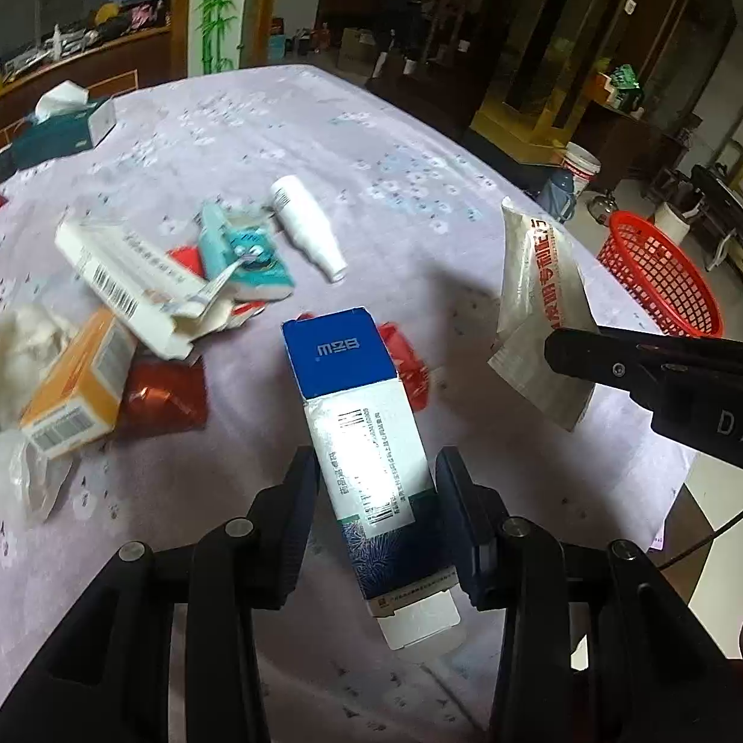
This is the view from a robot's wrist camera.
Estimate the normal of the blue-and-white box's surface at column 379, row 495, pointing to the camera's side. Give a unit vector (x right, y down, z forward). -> x=0.21, y=-0.24, z=-0.95
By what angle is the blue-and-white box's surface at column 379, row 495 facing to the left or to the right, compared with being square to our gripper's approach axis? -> To the right by 14 deg
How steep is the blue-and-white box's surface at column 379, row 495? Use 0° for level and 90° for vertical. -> 16 deg
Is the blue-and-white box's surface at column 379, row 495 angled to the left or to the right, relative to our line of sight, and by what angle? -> To the right by 13 deg
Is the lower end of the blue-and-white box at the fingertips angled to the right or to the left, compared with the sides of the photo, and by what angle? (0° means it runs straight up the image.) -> To the right by 15 deg
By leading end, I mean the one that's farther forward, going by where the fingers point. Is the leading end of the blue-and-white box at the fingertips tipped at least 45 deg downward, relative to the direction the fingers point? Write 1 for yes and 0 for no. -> 0
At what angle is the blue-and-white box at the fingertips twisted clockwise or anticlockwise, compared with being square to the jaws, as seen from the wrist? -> Anticlockwise by 17 deg
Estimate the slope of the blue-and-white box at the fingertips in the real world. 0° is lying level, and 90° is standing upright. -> 14 deg
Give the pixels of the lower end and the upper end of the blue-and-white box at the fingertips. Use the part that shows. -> column 423, row 641 and column 333, row 307
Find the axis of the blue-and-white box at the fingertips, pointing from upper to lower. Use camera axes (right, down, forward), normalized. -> x=0.25, y=0.94, z=-0.22
